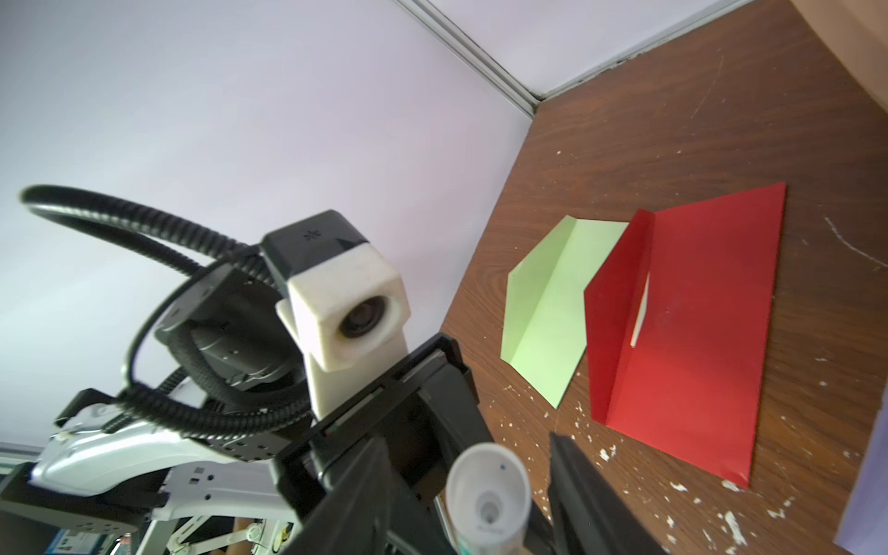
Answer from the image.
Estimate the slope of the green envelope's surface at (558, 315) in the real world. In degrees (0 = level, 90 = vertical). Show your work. Normal (right, down, forward): (-0.83, -0.41, -0.38)
Up: (-0.85, -0.39, -0.35)
Result: 3°
